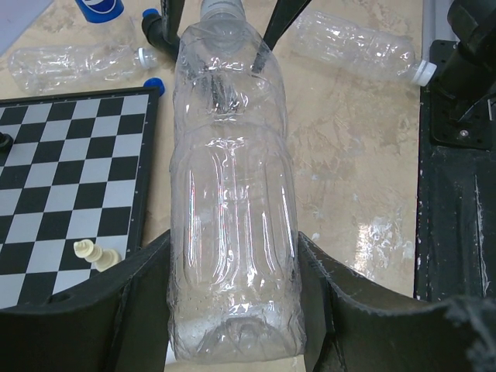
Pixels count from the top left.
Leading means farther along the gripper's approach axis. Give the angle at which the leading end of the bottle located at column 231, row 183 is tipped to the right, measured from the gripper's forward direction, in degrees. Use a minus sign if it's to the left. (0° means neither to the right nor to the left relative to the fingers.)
-3
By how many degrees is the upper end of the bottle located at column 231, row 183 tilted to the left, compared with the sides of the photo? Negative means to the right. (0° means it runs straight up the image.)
2
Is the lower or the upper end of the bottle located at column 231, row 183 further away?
Upper.
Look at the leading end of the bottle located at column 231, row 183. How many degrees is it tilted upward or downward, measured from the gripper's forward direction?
19° up.
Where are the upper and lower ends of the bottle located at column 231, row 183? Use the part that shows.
column 226, row 0 and column 237, row 362
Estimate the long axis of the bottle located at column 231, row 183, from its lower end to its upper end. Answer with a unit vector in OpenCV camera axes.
x=-0.05, y=-0.92, z=0.39
